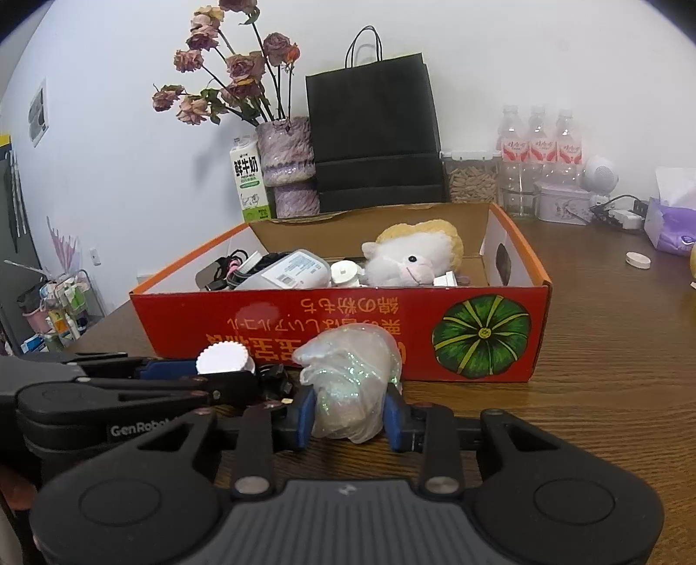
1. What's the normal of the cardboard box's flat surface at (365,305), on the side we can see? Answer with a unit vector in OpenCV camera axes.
(-0.25, 0.46, -0.85)
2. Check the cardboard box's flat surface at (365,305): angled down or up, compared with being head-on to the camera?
down
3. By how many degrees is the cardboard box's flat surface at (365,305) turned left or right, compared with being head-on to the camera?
14 degrees left
